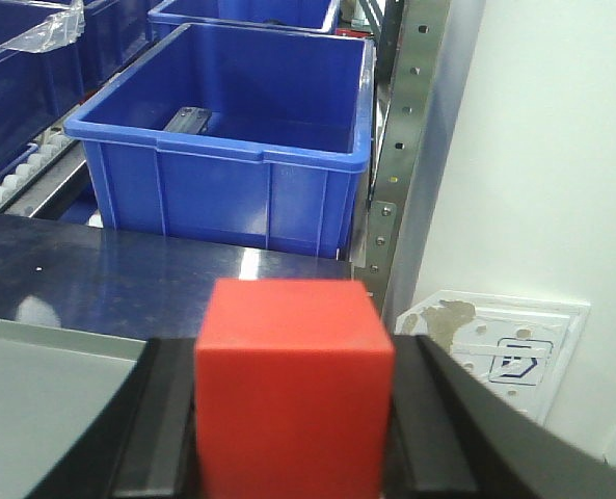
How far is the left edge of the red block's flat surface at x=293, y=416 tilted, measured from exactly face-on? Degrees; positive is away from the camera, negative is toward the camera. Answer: -8
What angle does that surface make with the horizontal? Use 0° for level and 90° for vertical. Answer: 82 deg.
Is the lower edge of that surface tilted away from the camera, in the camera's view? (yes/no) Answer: Yes.
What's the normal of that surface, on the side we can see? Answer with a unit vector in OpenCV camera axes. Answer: (0.13, 0.40, -0.91)
